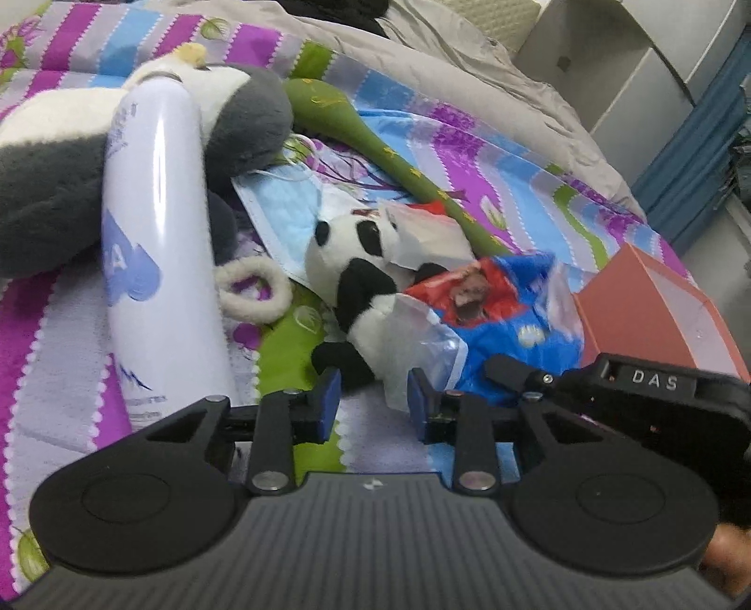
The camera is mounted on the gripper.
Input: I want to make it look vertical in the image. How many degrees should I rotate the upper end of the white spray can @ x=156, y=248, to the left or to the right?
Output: turn it 3 degrees to the right
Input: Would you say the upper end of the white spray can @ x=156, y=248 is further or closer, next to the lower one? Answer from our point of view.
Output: further
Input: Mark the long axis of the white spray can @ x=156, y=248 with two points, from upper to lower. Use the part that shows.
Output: x=165, y=74 and x=183, y=421
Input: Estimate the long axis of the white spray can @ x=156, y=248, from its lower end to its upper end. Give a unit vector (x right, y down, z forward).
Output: [-0.22, -0.97, 0.10]
